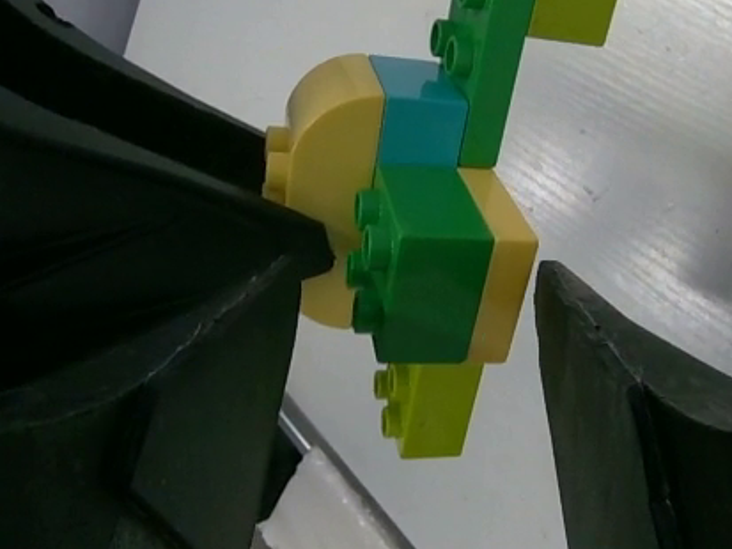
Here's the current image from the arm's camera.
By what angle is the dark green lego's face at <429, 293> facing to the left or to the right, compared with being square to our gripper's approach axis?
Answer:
to the right by 13 degrees
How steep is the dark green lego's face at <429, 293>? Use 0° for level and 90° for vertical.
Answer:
55 degrees
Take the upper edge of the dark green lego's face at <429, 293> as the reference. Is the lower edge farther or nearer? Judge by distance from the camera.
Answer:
farther
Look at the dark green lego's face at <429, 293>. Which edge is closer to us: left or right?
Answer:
the left edge
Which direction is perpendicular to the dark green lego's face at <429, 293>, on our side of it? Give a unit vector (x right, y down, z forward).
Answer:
x=0.11, y=0.58, z=-0.81
